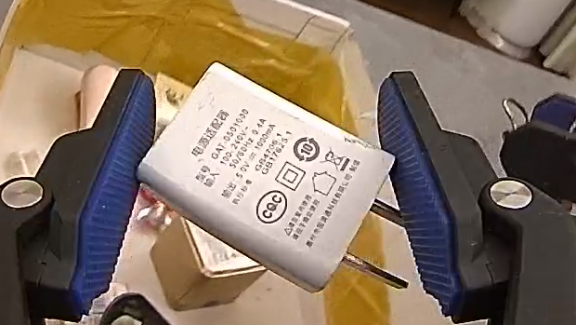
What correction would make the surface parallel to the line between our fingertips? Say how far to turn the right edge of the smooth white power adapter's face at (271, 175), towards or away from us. turn it 3° towards us
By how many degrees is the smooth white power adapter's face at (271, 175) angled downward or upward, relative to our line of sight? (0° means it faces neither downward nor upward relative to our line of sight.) 14° up
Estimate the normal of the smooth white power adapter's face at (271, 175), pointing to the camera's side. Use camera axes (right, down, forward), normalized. x=0.10, y=-0.27, z=-0.96
